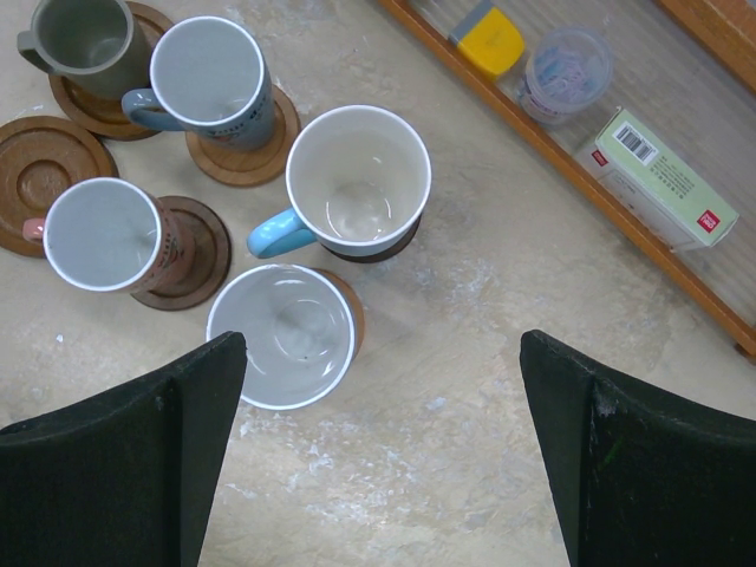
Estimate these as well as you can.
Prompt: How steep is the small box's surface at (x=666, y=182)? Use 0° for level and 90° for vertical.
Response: 7°.

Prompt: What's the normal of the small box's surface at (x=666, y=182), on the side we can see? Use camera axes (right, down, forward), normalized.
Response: (-0.07, -0.01, -1.00)

